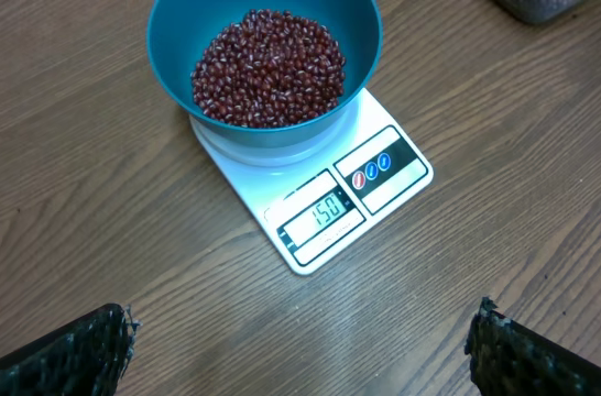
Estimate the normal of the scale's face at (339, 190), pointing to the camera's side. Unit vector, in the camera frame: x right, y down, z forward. [0.06, -0.23, -0.97]
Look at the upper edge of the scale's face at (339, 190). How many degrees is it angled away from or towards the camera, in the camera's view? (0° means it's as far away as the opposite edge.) Away from the camera by 15 degrees.
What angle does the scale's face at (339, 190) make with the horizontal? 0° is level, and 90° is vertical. 6 degrees.
